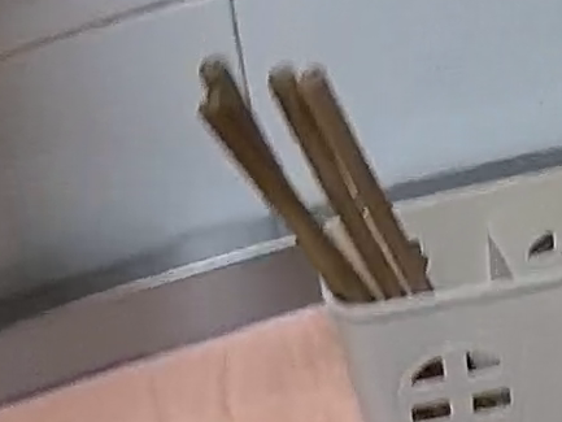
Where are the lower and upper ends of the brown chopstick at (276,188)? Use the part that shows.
(360,306) and (196,67)

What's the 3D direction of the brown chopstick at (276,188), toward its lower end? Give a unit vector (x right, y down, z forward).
(0.43, 0.57, 0.70)

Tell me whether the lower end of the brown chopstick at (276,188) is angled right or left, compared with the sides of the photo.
Right

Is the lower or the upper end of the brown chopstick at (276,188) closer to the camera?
Upper

